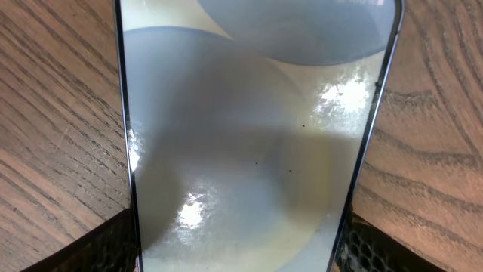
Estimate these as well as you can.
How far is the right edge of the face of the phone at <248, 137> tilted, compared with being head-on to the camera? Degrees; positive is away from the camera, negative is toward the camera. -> 2
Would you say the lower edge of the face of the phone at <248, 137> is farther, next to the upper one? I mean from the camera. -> Yes.
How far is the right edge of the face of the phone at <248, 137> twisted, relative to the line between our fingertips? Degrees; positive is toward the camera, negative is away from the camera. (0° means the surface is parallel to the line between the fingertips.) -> -1
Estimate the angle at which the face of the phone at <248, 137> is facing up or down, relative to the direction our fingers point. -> 8 degrees up.
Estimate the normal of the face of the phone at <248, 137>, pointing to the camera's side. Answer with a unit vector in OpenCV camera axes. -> [0.00, 0.31, -0.95]
